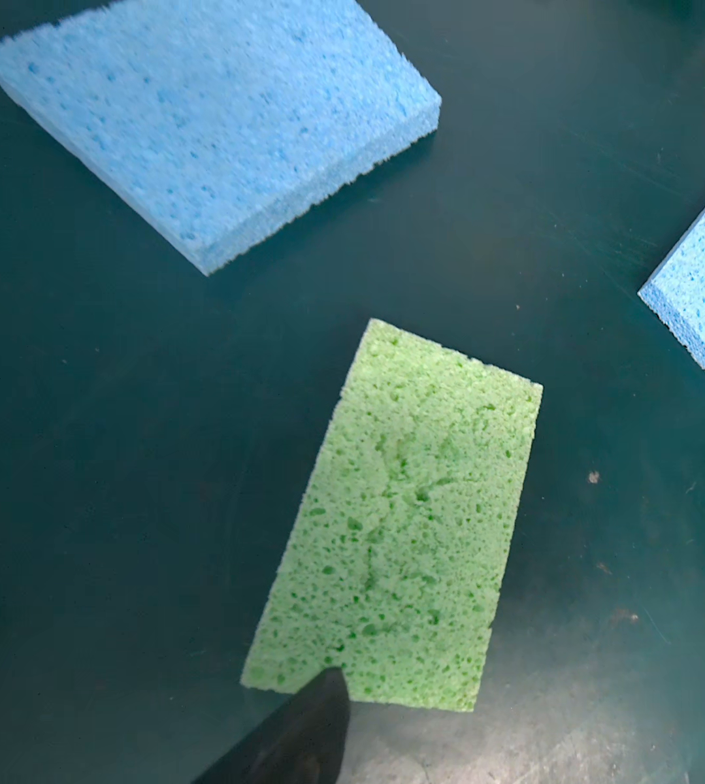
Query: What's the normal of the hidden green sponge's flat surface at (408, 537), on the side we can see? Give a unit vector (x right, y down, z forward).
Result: (0.00, -0.27, -0.96)
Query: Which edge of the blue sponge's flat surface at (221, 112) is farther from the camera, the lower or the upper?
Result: Upper
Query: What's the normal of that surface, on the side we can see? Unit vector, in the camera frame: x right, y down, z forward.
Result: (0.00, -0.26, -0.96)
